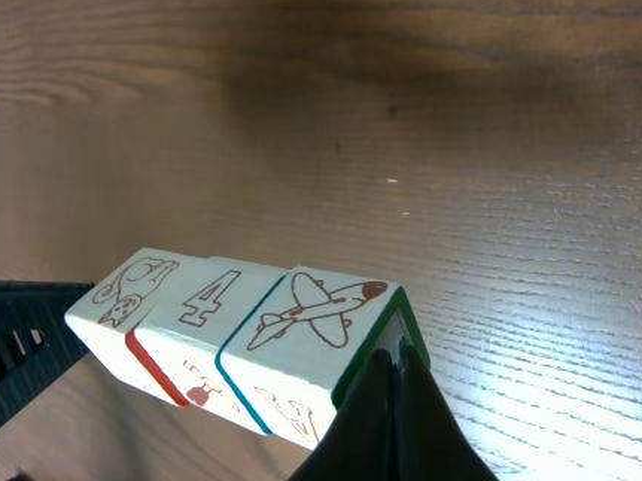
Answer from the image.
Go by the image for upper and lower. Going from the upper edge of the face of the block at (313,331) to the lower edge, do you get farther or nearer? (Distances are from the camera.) nearer
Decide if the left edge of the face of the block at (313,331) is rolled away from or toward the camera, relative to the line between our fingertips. away from the camera
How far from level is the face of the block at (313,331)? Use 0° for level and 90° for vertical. 58°
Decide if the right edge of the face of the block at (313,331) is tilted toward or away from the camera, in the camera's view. toward the camera
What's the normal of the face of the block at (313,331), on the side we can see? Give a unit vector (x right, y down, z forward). (-0.29, -0.77, -0.56)
